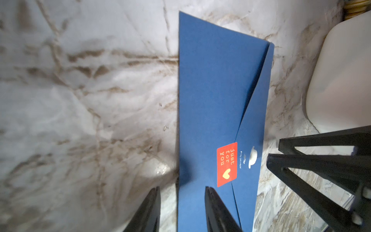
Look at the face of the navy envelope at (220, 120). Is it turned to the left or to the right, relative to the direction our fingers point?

Right.

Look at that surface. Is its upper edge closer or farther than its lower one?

Closer.

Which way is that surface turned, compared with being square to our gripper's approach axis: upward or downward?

Up.

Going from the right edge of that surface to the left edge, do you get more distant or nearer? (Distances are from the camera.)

Nearer.

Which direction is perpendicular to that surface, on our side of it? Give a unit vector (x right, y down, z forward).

[0.46, 0.11, -0.88]

